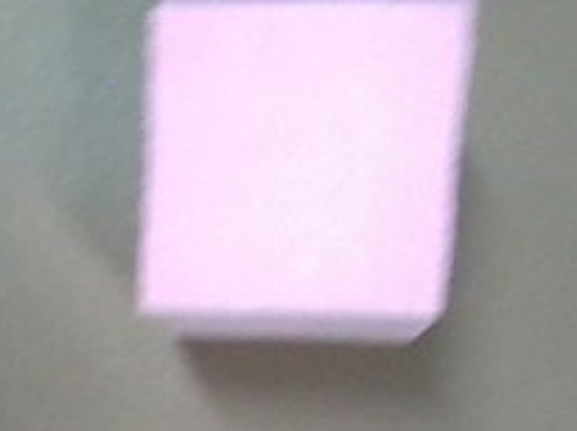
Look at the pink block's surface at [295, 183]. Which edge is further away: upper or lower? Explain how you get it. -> Normal (right, down, forward): (0.01, -0.19, -0.98)
Result: upper
